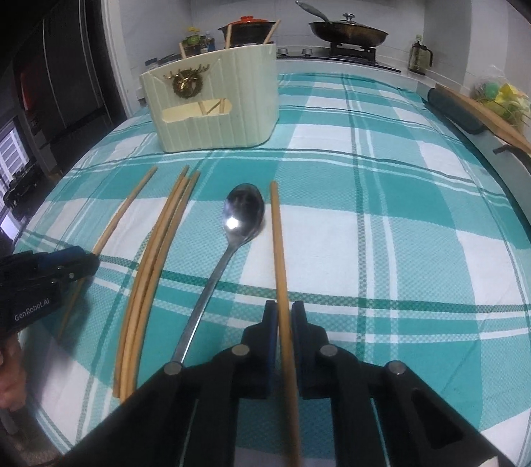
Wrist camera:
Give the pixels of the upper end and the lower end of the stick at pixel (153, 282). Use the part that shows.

(198, 172) and (130, 397)

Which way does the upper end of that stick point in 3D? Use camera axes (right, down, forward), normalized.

[0.07, -0.77, 0.64]

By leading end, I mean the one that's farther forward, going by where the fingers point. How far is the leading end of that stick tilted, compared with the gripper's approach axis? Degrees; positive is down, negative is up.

-39

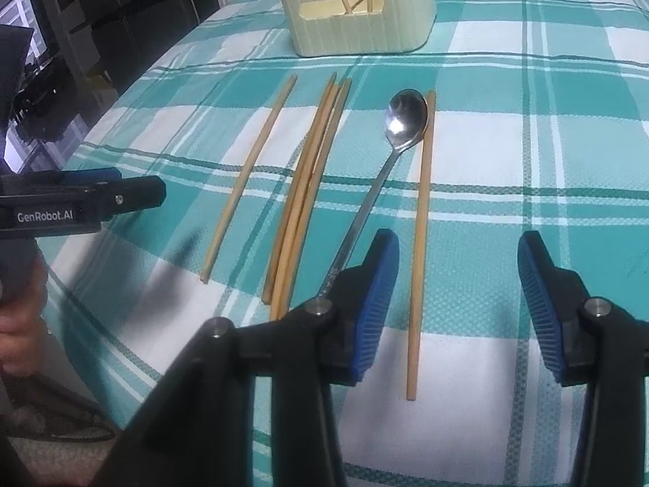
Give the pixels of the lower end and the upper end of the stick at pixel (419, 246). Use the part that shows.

(411, 400) and (433, 89)

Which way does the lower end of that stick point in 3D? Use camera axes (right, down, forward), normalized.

[-0.23, 0.85, -0.47]

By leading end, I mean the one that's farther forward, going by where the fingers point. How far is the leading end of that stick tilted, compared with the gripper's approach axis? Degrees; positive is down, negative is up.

-28

